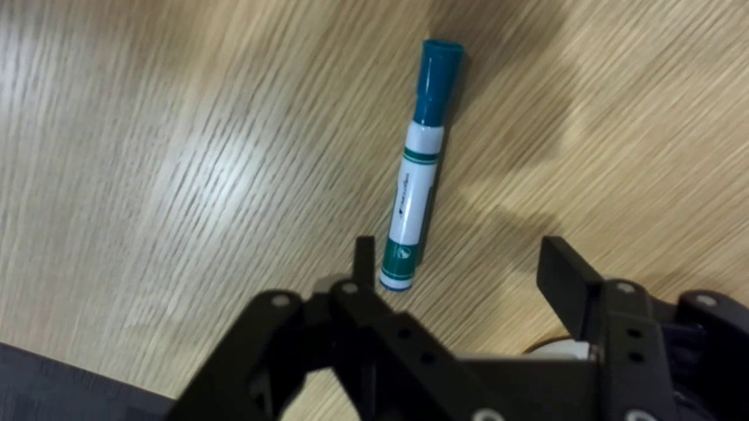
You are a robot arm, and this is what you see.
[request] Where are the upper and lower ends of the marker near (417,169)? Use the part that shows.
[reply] (443,40) and (393,290)
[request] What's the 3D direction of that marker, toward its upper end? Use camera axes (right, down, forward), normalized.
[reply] [0.13, -0.87, -0.48]
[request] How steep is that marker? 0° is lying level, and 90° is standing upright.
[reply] 2 degrees
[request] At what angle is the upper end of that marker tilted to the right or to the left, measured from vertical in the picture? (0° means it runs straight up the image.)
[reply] 11 degrees to the right
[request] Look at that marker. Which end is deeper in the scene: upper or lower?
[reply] the lower end
